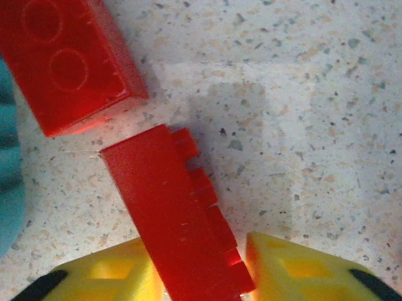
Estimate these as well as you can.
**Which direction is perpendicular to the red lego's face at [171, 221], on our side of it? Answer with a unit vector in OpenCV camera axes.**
(0.06, 0.08, -0.99)

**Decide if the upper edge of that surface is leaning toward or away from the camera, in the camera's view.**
toward the camera

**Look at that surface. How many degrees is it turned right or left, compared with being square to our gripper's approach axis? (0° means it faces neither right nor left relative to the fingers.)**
right by 4 deg

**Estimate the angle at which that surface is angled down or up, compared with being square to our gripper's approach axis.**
up by 21 deg

